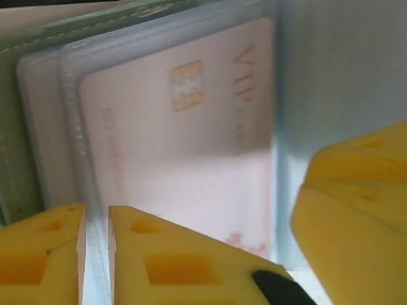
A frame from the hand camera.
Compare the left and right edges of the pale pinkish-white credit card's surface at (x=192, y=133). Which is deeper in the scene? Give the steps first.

Normal (right, down, forward): x=0.60, y=0.38, z=-0.70
Result: Right.

